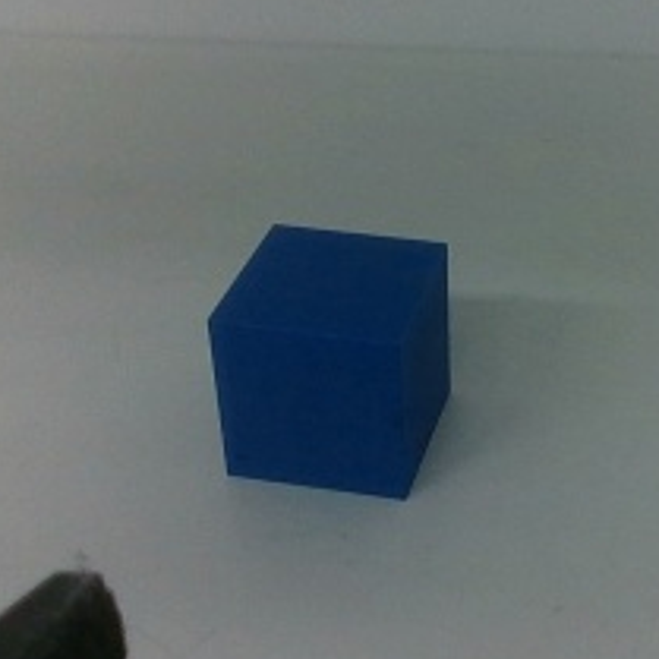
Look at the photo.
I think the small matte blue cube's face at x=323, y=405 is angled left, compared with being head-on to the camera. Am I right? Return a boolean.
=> True
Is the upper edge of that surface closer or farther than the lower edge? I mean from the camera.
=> Closer
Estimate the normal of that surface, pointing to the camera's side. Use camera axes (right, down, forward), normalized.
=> (-0.28, 0.64, -0.71)
